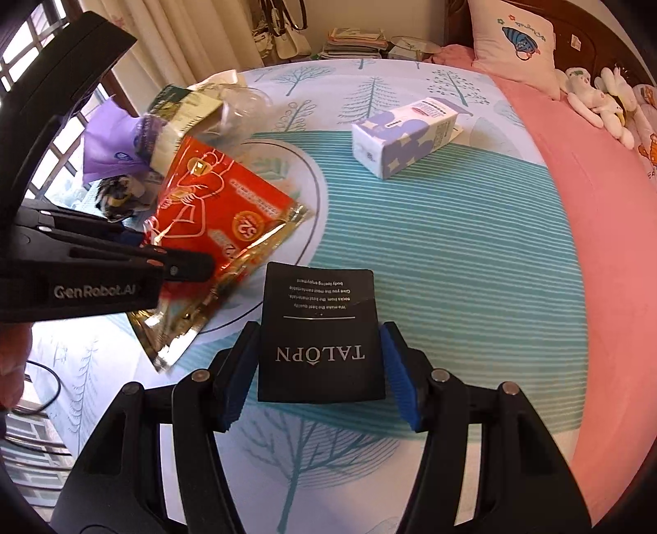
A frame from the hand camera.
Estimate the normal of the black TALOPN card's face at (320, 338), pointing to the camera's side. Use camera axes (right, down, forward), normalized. x=0.10, y=-0.46, z=-0.88
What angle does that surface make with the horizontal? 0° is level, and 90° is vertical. 13 degrees.
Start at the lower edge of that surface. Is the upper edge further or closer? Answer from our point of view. Further.
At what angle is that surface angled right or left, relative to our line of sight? 4 degrees right.
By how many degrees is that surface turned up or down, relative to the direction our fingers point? 44 degrees up.
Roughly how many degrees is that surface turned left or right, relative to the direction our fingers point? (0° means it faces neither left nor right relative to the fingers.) 6 degrees right.
